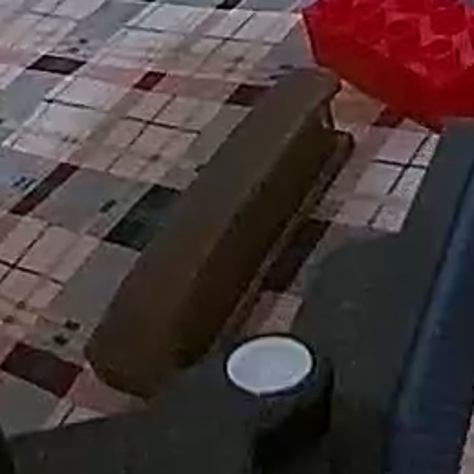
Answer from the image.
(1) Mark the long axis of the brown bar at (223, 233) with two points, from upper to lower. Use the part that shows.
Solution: (337, 79) and (114, 388)
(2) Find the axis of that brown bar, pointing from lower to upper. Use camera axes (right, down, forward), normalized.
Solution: x=0.49, y=-0.67, z=0.56
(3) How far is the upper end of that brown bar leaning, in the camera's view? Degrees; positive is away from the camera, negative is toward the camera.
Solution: 35
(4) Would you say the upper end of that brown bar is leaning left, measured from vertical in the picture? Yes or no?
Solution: No
